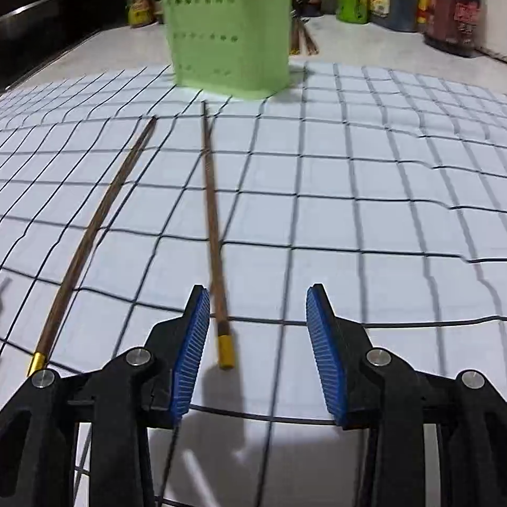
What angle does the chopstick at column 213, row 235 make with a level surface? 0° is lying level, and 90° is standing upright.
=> 0°
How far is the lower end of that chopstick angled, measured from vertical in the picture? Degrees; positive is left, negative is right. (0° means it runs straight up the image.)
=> -5
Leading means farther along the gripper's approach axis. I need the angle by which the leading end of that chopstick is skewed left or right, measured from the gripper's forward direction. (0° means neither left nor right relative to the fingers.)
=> 10° left
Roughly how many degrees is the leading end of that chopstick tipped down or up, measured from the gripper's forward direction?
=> 29° up
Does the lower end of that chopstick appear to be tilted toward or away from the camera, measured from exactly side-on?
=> Toward the camera
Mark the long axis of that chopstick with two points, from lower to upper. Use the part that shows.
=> column 227, row 369 and column 204, row 101
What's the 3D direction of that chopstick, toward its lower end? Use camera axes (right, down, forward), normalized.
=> (0.15, 0.77, -0.62)
